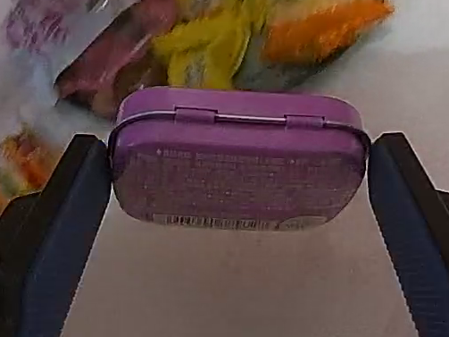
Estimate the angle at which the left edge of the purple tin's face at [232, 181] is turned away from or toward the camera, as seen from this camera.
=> Toward by 1 degree.
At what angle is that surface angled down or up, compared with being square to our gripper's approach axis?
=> Down by 16 degrees.
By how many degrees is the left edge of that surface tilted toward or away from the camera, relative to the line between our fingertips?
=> Toward by 1 degree.
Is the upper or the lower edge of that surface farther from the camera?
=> Lower.
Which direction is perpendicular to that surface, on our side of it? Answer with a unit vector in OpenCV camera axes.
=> [0.00, 0.75, -0.66]
